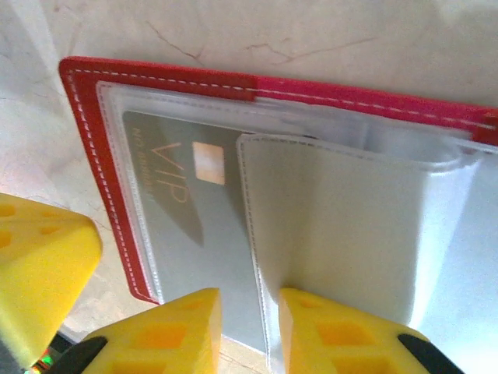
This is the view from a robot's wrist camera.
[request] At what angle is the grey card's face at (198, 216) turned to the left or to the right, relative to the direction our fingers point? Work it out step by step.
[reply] Normal (right, down, forward): x=-0.43, y=0.48, z=-0.77
Fingers: x=-0.01, y=-0.44, z=0.90
Result: left by 26°
